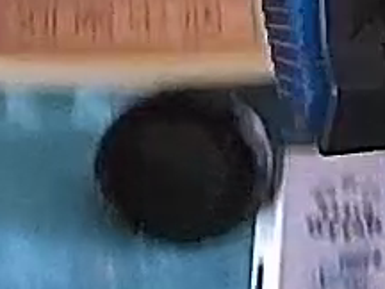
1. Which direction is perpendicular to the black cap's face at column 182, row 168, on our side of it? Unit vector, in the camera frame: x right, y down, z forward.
[0.28, 0.07, -0.96]
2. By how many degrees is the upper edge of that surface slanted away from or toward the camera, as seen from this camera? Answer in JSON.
{"direction": "toward", "degrees": 5}
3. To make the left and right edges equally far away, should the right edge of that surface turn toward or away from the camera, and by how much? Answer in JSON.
{"turn": "toward", "degrees": 16}
